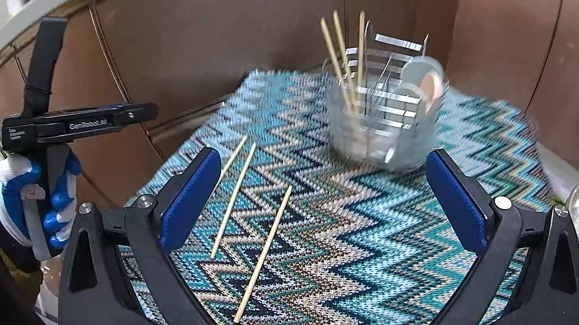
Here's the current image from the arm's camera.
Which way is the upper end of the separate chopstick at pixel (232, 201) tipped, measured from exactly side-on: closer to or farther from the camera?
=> farther from the camera
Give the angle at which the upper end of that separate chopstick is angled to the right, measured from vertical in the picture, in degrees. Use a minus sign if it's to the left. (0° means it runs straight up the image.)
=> 21
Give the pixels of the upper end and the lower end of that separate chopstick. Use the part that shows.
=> (255, 143) and (211, 258)
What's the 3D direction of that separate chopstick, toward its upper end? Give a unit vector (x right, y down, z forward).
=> (0.22, -0.79, 0.57)
